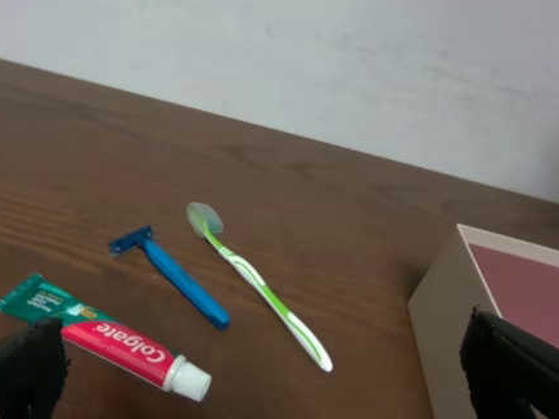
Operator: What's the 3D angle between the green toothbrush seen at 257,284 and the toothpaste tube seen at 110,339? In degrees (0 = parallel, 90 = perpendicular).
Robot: 28°
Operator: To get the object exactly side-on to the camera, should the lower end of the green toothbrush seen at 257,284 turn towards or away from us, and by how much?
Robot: turn it away from us by 29°
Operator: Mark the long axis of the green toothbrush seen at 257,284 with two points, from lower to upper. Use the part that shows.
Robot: 333,368 and 188,205
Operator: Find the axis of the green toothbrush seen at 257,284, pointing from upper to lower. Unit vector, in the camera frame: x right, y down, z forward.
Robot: (0.63, 0.57, -0.53)
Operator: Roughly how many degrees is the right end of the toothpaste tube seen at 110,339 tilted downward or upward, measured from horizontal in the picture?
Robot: down by 29°
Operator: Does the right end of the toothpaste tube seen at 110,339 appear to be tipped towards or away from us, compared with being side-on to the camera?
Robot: towards
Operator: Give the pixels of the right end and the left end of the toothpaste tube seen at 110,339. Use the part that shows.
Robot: 206,391 and 10,283
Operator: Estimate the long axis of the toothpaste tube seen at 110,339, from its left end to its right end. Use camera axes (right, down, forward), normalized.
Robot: (0.91, 0.35, -0.21)
